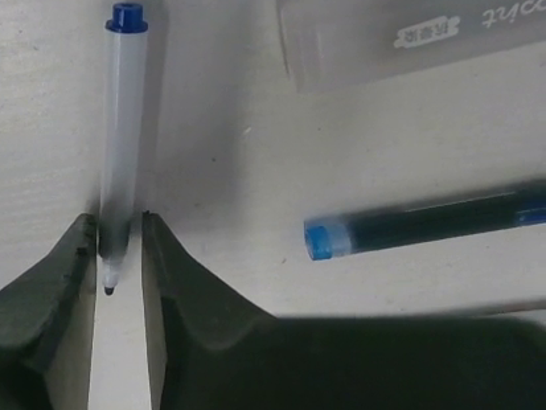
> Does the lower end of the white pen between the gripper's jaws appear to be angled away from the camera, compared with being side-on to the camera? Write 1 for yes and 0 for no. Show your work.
Ends: lower [112, 294]; upper [130, 3]
Axis, upper to lower (right, down, forward): x=-0.21, y=0.80, z=0.56
Result: 1
